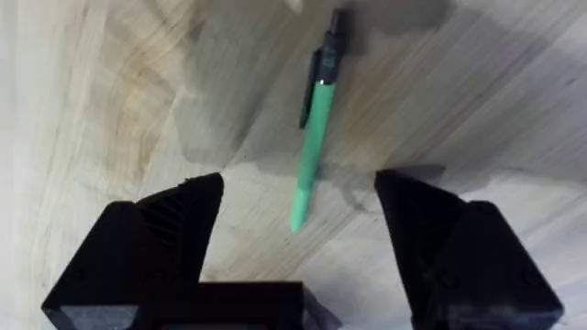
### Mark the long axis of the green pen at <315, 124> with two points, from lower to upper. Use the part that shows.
<296, 232> and <336, 8>

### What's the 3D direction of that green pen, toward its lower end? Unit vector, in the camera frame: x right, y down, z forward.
(-0.11, 0.76, 0.64)

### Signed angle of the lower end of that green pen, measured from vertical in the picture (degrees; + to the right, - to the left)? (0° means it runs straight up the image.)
-10

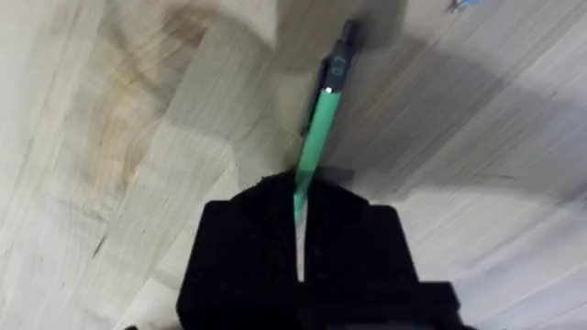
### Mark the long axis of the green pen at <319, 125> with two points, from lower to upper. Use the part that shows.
<291, 224> and <348, 19>

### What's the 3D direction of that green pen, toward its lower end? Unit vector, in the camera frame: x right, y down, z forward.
(-0.21, 0.82, 0.53)

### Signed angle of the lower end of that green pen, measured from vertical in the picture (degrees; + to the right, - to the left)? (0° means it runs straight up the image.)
-16

